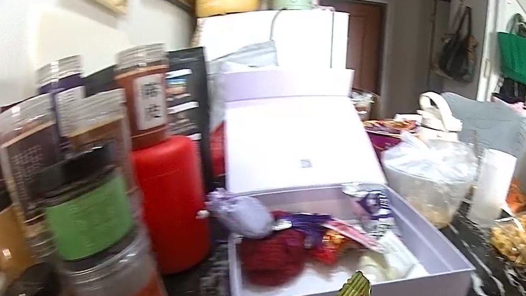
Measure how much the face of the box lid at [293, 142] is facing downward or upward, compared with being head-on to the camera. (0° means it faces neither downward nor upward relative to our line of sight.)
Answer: Upward by 48 degrees.
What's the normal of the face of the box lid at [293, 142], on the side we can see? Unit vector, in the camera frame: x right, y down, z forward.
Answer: (-0.01, -0.73, -0.69)
